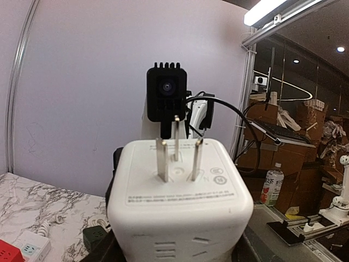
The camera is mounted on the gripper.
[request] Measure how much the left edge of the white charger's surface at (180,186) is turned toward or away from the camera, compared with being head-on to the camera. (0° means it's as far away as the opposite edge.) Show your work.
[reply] Normal (right, down, forward): (0.00, -0.86, -0.52)
Result: toward by 2°
